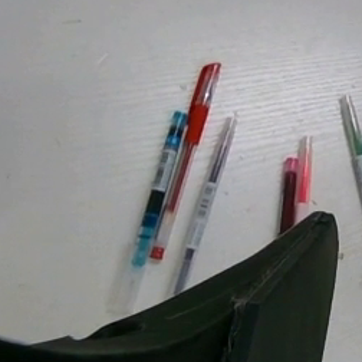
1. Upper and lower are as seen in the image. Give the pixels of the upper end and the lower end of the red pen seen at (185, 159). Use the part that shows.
(213, 61) and (156, 260)
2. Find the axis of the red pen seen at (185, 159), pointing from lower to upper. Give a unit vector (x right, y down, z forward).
[0.25, -0.95, 0.17]
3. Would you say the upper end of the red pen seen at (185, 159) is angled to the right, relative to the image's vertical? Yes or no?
Yes
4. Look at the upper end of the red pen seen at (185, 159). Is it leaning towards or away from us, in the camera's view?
Away
